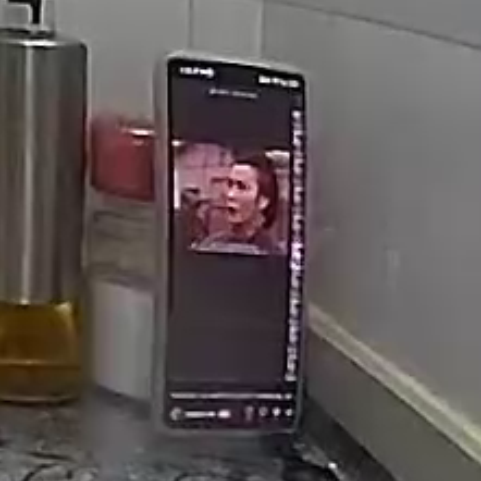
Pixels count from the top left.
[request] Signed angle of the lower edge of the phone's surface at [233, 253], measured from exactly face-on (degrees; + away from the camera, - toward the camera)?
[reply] 9
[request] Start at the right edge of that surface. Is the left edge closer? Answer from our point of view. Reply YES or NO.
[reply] YES
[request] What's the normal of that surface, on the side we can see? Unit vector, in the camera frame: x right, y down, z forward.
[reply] x=0.53, y=0.12, z=-0.84
